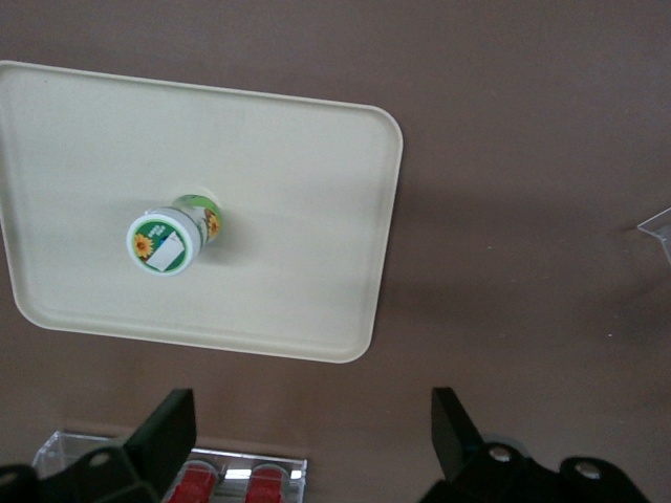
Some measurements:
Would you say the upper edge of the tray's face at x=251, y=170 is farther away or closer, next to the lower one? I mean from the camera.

closer

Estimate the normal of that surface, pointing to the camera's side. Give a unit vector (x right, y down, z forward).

x=-0.03, y=0.34, z=-0.94

